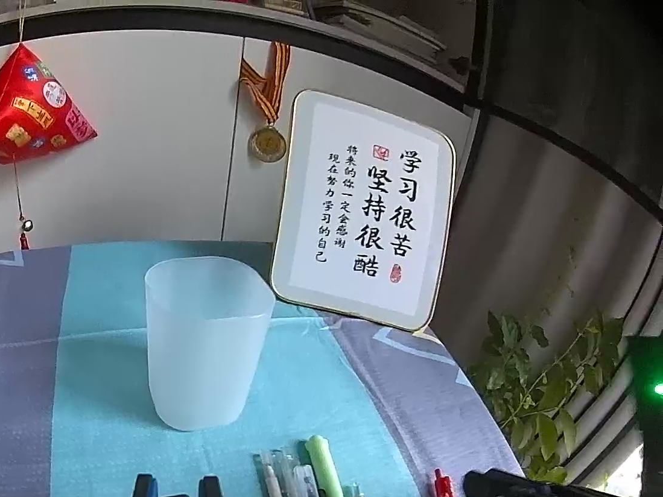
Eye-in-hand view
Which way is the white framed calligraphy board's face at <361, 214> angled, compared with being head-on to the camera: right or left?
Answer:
right
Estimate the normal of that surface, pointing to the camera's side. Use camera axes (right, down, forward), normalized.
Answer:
[0.25, -0.01, -0.97]
